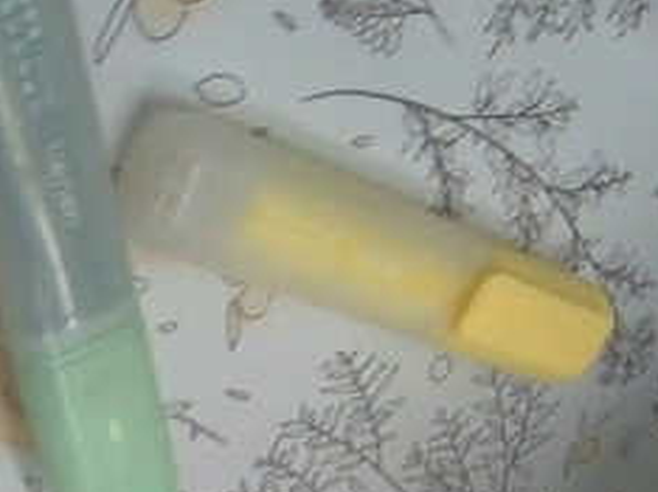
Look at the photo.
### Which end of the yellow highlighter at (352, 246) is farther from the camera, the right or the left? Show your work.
Ends: left (125, 155); right (602, 348)
Axis, right to left (right, down, forward): (-0.73, -0.31, -0.61)
Result: The right end

